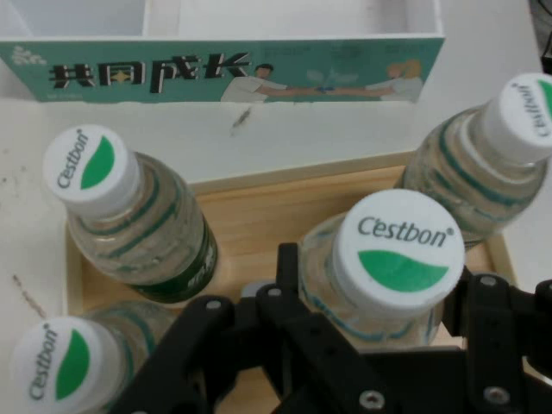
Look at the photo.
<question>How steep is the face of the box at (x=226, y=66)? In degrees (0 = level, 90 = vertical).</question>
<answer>88 deg</answer>
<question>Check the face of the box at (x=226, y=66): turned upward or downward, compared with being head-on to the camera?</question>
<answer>down</answer>
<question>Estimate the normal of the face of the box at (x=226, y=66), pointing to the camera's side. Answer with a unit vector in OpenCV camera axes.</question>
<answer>x=0.00, y=0.95, z=-0.32</answer>
